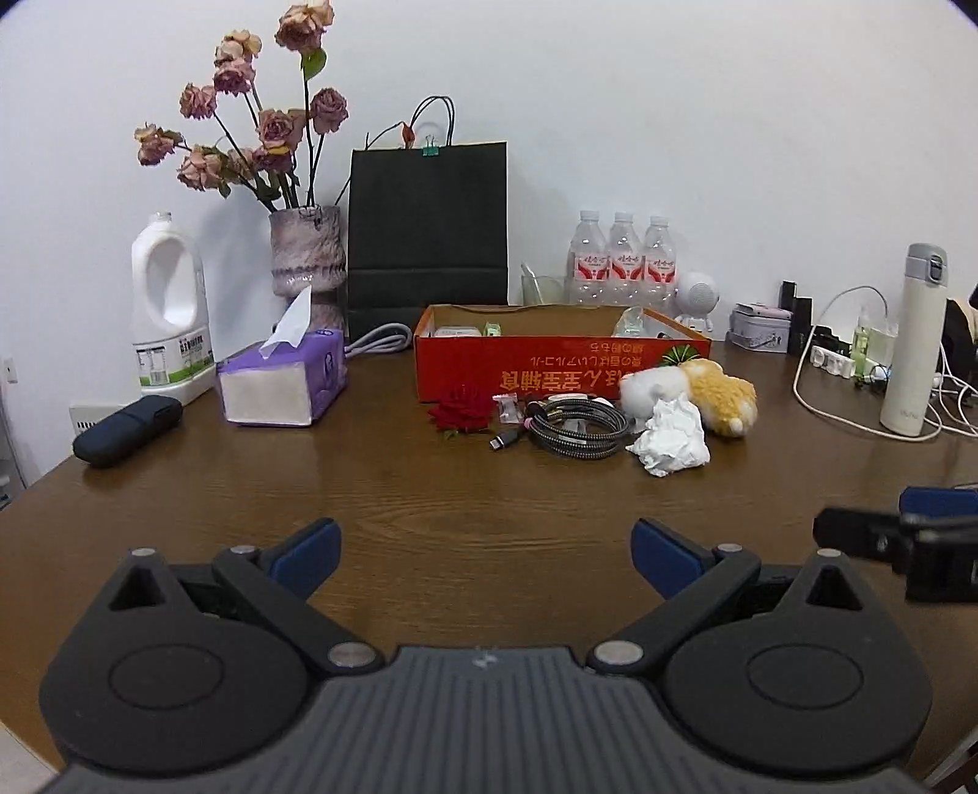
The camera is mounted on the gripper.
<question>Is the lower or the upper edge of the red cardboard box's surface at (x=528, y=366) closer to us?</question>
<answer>upper</answer>
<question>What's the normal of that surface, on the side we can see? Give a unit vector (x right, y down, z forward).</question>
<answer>[0.06, 0.38, -0.92]</answer>
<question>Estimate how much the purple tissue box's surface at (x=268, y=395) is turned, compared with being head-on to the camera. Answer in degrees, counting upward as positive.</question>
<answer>-22</answer>
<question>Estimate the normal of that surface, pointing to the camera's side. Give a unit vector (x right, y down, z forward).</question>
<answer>[0.02, 0.34, -0.94]</answer>
